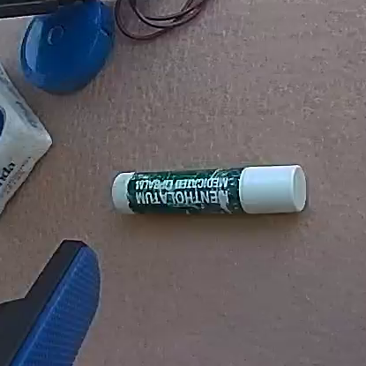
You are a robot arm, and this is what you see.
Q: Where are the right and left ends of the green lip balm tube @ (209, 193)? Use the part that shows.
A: (307, 190) and (111, 194)
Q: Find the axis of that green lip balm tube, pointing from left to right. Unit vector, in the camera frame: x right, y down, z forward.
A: [0.88, -0.03, -0.47]
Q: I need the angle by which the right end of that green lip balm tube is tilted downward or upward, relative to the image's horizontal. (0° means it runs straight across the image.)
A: 1° up.
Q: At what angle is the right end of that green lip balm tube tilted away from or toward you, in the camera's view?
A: 26° toward.
